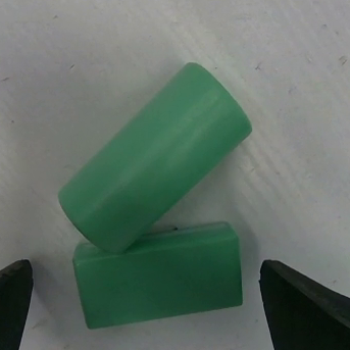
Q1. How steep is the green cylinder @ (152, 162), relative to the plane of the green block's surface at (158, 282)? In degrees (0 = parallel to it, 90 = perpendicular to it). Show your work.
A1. Ends: upper (223, 87); lower (83, 235)
Axis, lower to upper (right, down, forward): [0.69, -0.72, -0.06]
Other normal: [0.13, 0.24, -0.96]
Result: 1 deg

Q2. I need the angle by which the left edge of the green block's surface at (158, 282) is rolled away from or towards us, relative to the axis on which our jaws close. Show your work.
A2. Normal (right, down, forward): [0.13, 0.24, -0.96]
Line between the fingertips: [1.00, 0.00, 0.05]
Result: 4 deg towards

